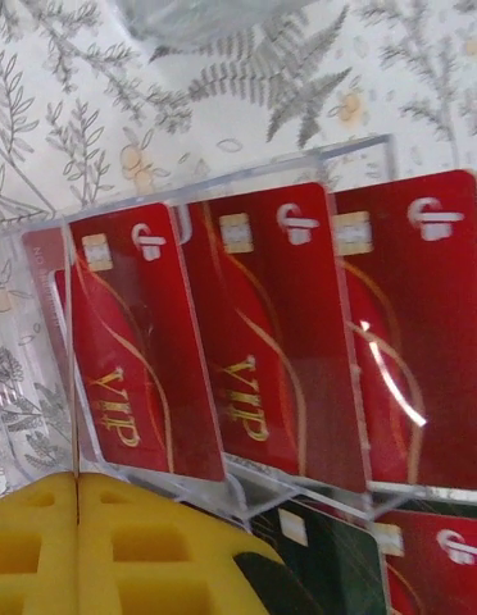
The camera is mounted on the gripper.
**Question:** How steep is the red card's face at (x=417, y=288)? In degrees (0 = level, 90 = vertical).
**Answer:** 58 degrees

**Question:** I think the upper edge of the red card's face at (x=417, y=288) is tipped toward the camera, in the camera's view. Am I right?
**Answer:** yes

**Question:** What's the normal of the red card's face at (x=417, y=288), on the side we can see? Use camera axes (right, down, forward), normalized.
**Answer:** [-0.29, 0.29, -0.91]

